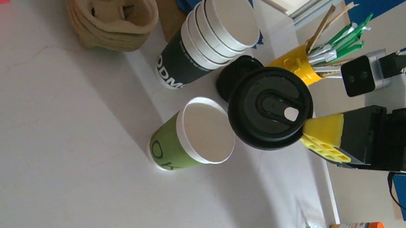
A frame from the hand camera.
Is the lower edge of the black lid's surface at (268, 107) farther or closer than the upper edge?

Closer.

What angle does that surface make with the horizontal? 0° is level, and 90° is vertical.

40°.

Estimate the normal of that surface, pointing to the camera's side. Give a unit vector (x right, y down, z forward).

(0.02, -0.27, -0.96)

